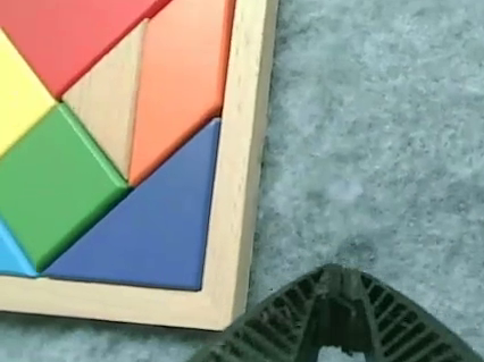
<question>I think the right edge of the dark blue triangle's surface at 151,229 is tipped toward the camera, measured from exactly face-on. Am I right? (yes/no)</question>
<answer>Yes</answer>
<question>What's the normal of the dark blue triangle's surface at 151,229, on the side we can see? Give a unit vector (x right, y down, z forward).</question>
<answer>x=-0.39, y=-0.16, z=-0.91</answer>
